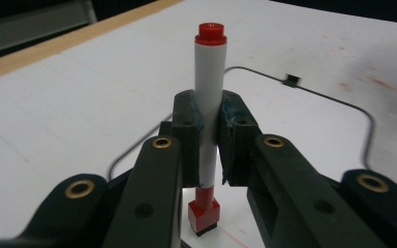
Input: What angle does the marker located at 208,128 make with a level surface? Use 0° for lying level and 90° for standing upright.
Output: 71 degrees.
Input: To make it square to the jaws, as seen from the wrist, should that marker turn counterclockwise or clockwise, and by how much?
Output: 0 degrees.
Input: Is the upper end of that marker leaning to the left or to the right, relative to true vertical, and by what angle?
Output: 2 degrees to the left.
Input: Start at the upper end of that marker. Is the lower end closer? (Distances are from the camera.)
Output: No.
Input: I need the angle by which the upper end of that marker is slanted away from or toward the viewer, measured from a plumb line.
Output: 19 degrees away from the viewer.
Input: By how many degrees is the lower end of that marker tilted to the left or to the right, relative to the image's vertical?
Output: 2 degrees to the left.
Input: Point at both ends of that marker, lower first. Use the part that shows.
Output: 205,235 and 211,23
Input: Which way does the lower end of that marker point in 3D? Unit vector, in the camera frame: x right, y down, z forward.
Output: [-0.01, 0.90, 0.43]
